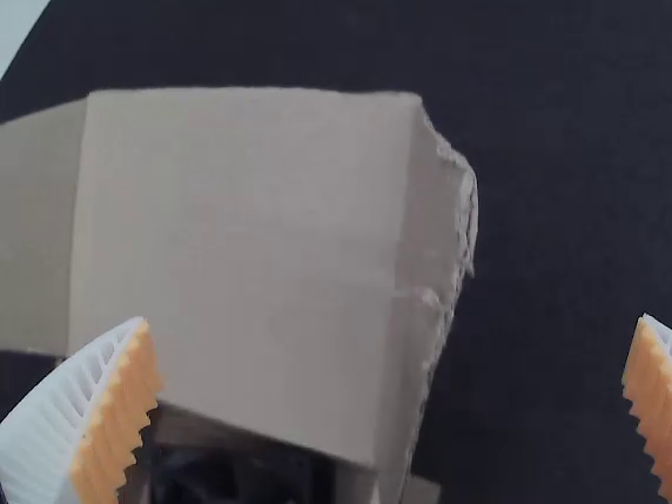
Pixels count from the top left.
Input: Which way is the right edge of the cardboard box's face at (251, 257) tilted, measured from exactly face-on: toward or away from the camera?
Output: Toward.
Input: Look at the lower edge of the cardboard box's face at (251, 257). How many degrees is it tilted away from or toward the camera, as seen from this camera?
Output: 1 degree away.
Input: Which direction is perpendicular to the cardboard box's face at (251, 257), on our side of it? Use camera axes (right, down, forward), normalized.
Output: (-0.40, 0.00, -0.92)
